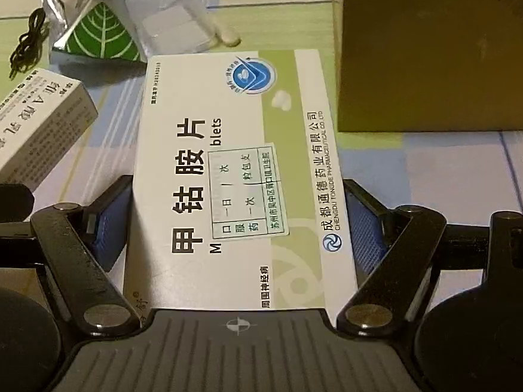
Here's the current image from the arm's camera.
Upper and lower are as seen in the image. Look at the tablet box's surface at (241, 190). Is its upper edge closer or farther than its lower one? Farther.
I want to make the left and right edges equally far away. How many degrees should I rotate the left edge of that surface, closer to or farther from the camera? Turn it closer to the camera by 3 degrees.
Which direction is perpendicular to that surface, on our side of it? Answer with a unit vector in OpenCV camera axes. x=-0.01, y=-0.42, z=-0.91
